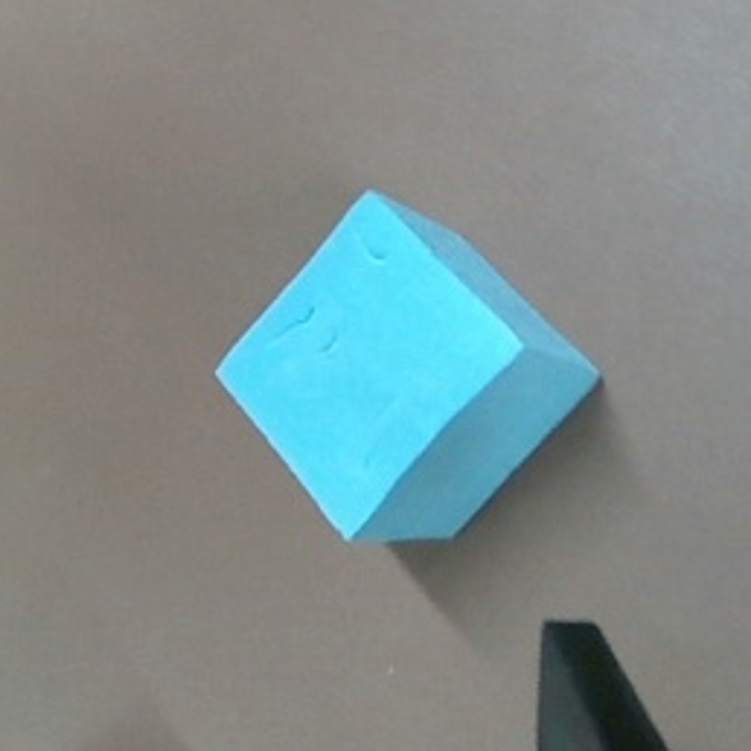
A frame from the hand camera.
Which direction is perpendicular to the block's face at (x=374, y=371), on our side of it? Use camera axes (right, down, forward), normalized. x=-0.43, y=-0.12, z=-0.89
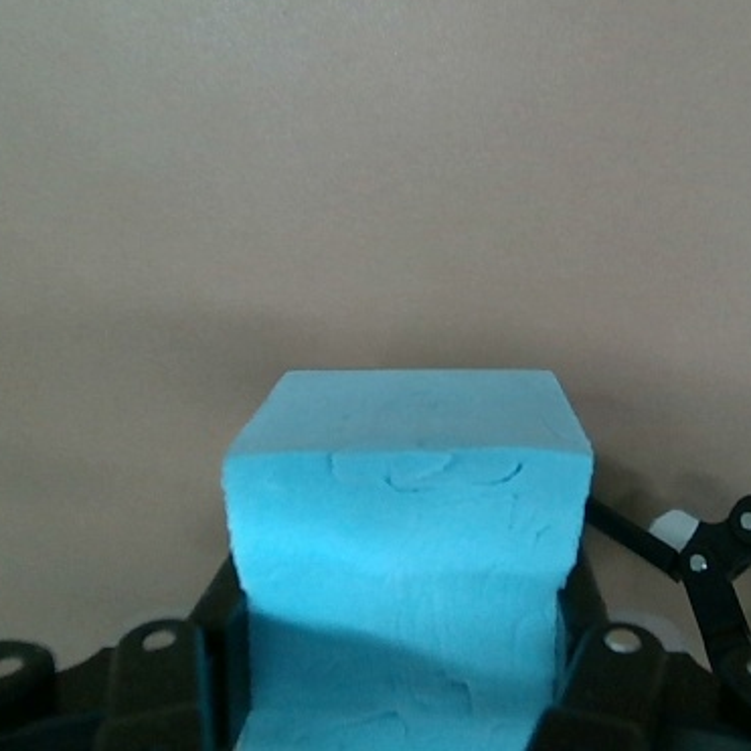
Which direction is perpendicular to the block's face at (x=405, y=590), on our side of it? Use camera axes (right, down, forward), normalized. x=-0.03, y=0.32, z=-0.95
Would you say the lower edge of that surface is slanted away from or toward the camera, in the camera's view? Away from the camera.
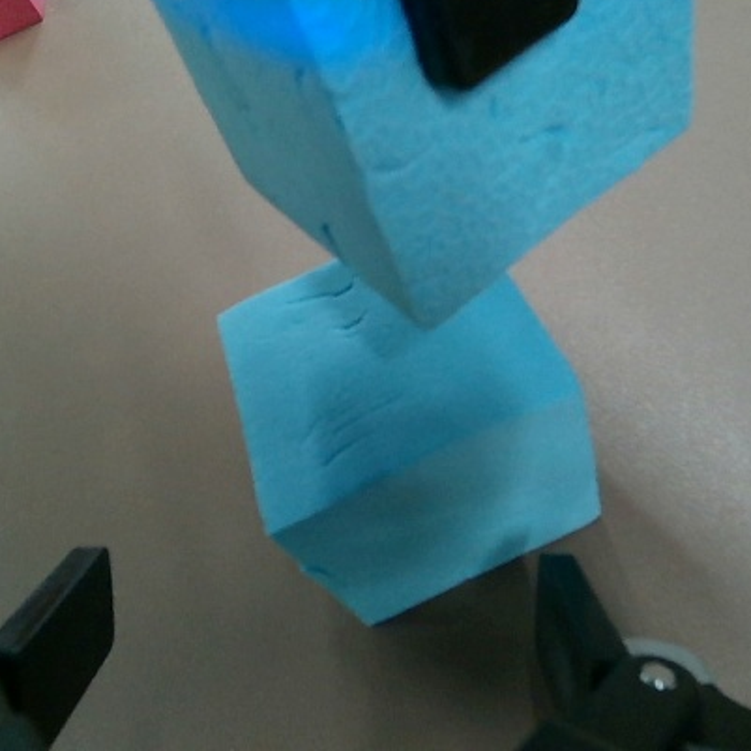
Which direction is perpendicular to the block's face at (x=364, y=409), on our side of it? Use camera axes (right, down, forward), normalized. x=-0.26, y=-0.53, z=-0.81
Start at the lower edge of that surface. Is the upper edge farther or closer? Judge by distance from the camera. Farther.
